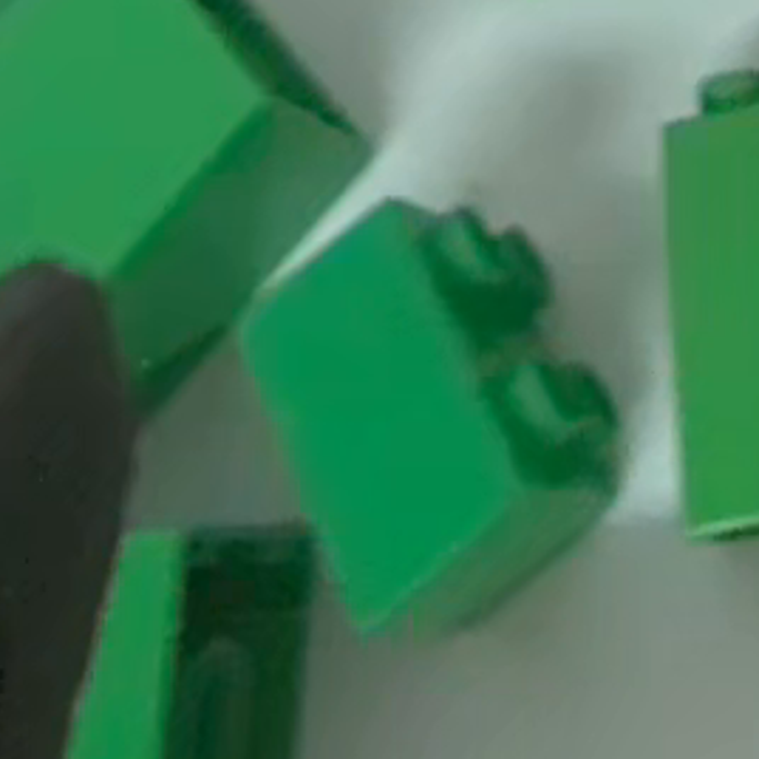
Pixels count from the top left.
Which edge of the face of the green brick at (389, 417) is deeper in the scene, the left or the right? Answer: the left edge
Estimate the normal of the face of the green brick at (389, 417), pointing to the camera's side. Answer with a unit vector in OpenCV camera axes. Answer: x=-0.39, y=-0.03, z=-0.92
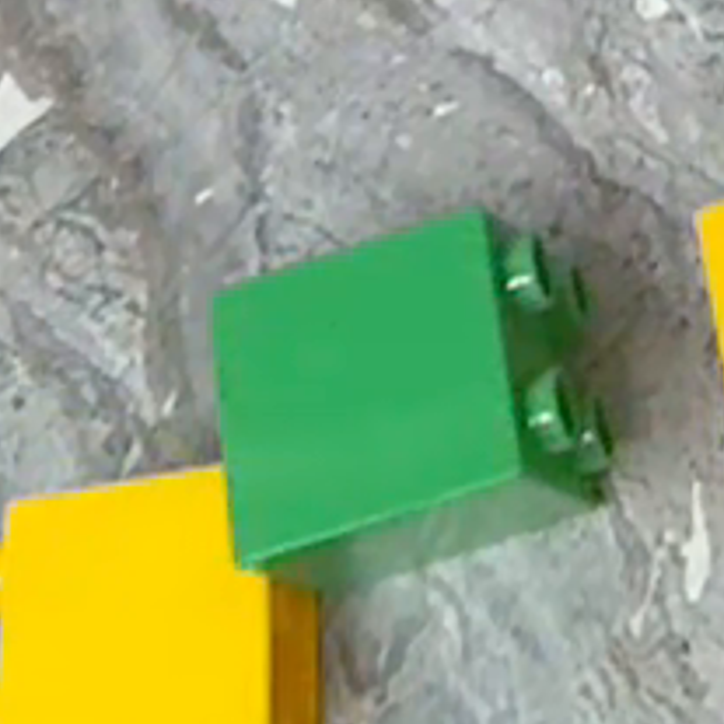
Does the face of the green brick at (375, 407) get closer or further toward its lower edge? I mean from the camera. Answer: closer
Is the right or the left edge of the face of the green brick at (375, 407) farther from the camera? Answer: the left edge
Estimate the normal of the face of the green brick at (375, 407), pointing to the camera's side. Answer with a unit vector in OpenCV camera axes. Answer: x=-0.41, y=-0.17, z=-0.90
